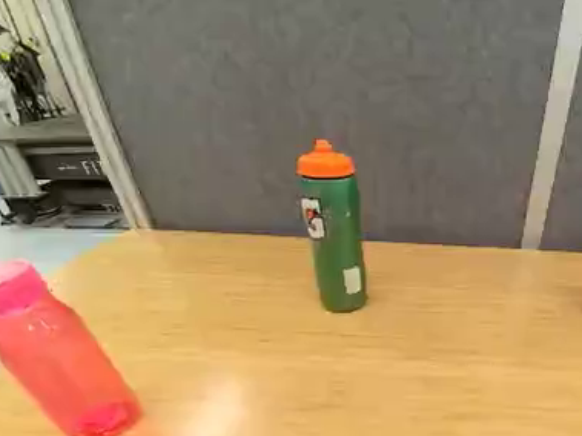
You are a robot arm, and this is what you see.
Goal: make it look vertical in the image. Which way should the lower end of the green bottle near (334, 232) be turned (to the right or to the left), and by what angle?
Turn it 9° to the left.
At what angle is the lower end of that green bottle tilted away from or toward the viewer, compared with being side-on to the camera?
17° away from the viewer.
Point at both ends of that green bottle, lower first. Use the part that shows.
(347, 311) and (320, 140)
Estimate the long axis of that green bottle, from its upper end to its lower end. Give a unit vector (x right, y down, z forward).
x=0.15, y=0.96, z=0.25
